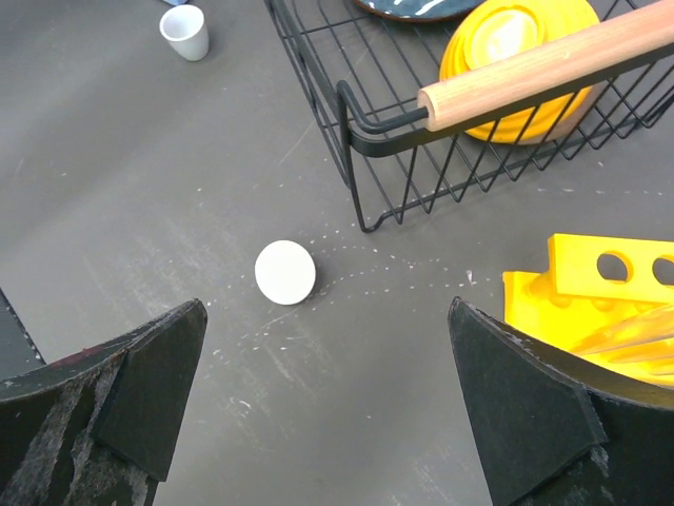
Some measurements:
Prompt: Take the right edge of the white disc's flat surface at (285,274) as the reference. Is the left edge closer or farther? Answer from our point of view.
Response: farther

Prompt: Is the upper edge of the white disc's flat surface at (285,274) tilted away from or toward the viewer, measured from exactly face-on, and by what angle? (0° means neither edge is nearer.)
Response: 4° toward the viewer

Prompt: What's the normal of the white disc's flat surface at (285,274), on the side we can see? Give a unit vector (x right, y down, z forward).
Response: (-0.24, 0.01, -0.97)

